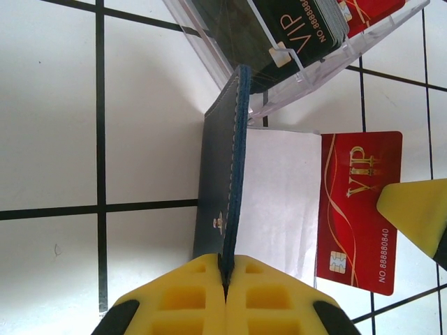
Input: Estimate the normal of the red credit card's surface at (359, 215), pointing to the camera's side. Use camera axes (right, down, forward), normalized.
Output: [-0.64, -0.16, -0.75]
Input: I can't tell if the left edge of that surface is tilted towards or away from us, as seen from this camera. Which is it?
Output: away
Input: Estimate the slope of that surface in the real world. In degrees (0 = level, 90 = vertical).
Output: 67°
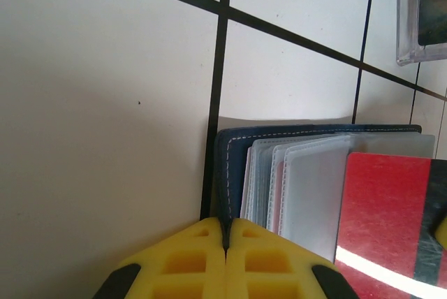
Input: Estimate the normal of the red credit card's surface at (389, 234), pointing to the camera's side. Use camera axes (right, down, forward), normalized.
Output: [-0.21, 0.08, -0.97]
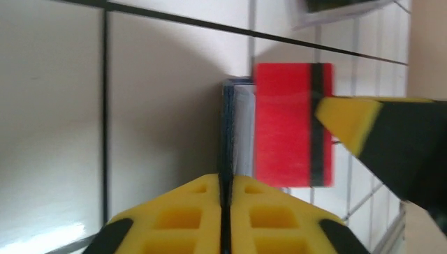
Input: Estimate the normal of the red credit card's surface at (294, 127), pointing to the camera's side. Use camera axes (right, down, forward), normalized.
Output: [0.06, 0.12, -0.99]
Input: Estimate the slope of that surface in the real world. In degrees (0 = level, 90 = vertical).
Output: 43°
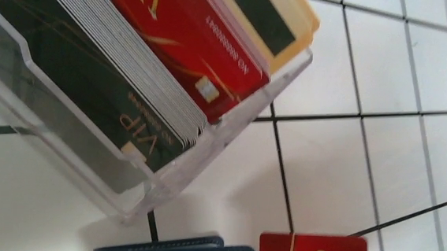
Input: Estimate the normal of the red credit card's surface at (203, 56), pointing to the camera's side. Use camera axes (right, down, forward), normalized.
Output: [-0.28, 0.41, -0.87]
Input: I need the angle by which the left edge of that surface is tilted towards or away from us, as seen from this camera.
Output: away by 20°
